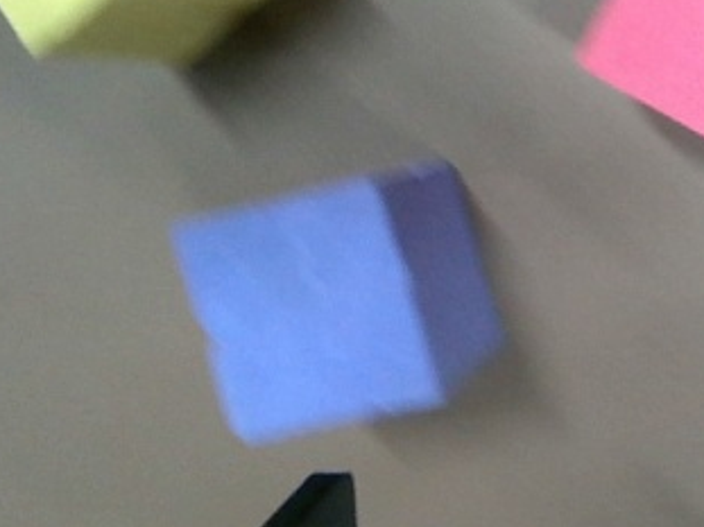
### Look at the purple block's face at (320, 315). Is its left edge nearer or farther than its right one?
farther

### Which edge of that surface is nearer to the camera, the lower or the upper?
the upper edge

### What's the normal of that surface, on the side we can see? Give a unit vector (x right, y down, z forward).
x=-0.41, y=0.19, z=-0.89

